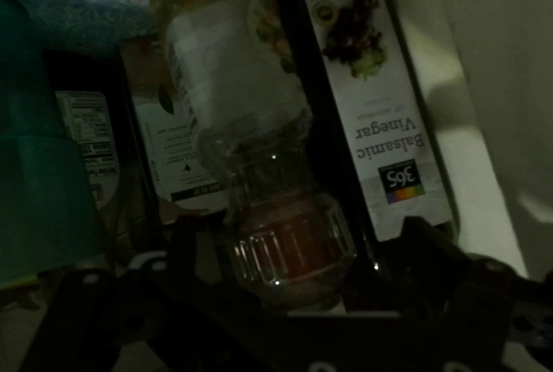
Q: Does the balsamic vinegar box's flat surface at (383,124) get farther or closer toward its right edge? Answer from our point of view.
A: farther
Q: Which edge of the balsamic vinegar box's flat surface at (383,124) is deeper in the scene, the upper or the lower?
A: the upper edge
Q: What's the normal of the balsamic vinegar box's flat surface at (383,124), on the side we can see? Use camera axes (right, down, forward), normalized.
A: (0.22, -0.11, -0.97)
